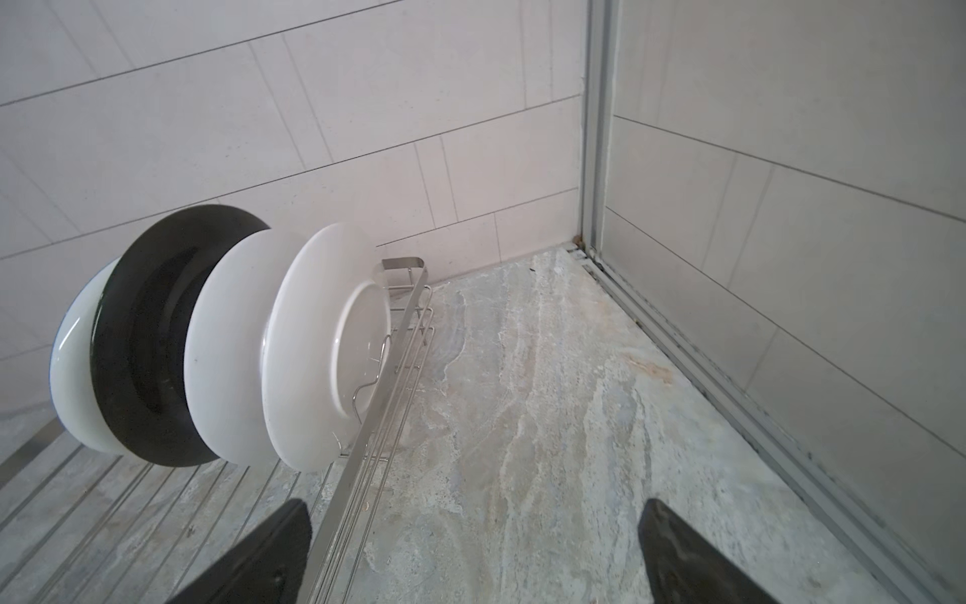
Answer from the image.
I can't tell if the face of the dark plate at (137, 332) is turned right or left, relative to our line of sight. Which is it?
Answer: right
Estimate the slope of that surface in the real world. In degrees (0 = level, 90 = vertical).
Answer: 88 deg
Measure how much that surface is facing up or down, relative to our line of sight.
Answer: down by 6 deg
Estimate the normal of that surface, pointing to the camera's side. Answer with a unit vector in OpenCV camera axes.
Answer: x=0.93, y=0.06, z=-0.36
